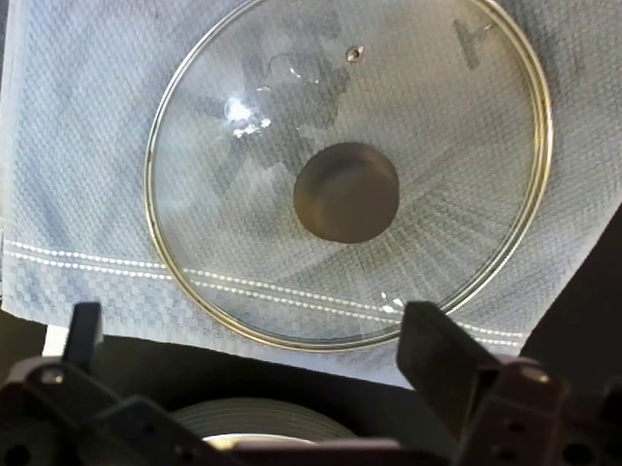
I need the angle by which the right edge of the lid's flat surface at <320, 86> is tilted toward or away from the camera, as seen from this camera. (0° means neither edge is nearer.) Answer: 11 degrees away from the camera
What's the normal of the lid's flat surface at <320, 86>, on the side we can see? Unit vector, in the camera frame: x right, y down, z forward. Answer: x=0.18, y=0.35, z=-0.92
